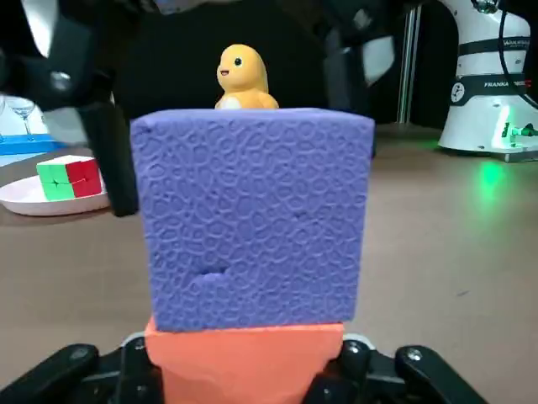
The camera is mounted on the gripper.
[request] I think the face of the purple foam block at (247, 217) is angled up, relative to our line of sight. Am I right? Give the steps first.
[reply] Normal (right, down, forward): (0.09, 0.31, -0.95)
Result: nope
